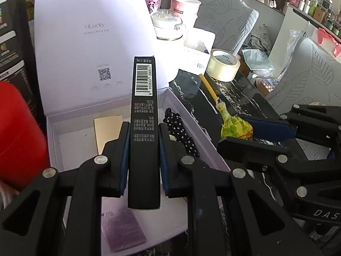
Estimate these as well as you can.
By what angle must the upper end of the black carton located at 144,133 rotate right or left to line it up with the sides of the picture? turn it right by 1 degree
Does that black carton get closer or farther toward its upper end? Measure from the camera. farther
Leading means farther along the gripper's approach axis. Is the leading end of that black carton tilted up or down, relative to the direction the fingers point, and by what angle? up by 36 degrees
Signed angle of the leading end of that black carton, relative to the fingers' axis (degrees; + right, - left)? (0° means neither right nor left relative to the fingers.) 0
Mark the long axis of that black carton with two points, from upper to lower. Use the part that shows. 143,56 and 145,209
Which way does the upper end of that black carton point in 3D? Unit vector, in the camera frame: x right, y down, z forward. (-0.09, -0.92, 0.39)
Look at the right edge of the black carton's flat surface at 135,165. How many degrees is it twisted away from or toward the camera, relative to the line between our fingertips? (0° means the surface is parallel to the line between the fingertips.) 0 degrees
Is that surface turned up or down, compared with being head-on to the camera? up
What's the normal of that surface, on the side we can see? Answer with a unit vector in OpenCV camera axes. (0.15, -0.40, -0.90)
